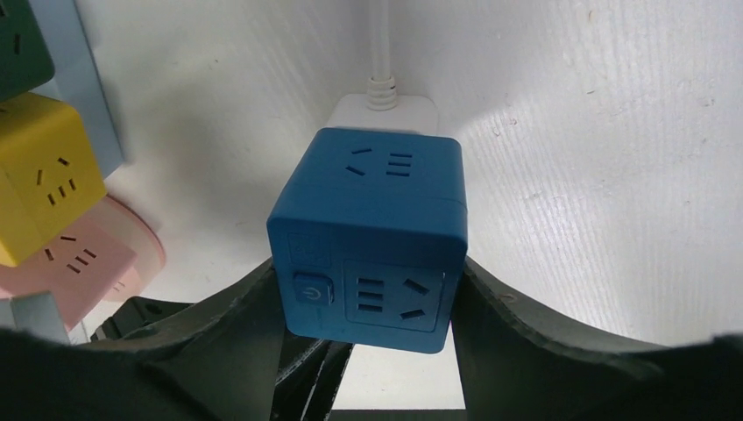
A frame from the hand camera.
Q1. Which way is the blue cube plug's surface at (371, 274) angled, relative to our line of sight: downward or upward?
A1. Down

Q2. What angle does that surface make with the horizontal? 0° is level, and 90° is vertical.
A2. 7 deg

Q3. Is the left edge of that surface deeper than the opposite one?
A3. Yes

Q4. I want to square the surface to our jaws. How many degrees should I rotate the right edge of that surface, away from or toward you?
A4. Turn it away from me by 8 deg

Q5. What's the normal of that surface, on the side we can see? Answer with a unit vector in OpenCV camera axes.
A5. x=-0.13, y=0.55, z=-0.82

